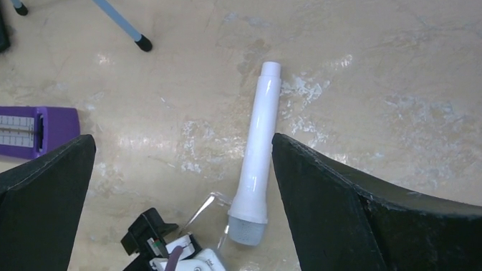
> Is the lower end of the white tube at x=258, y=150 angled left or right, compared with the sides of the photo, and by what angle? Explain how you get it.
Ends: lower x=242, y=243; upper x=272, y=61
Result: left by 9 degrees
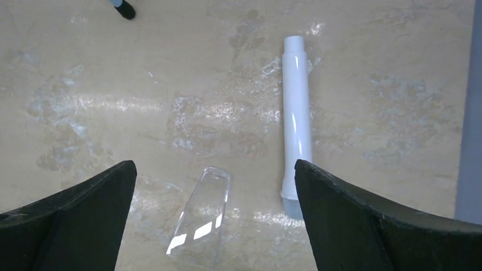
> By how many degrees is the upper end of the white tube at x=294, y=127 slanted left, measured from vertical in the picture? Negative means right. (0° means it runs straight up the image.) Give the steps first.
Ends: upper x=299, y=35; lower x=290, y=218
Result: -3
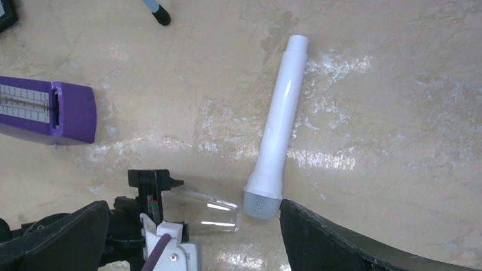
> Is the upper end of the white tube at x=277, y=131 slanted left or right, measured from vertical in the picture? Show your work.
Ends: upper x=298, y=35; lower x=258, y=218
Result: right
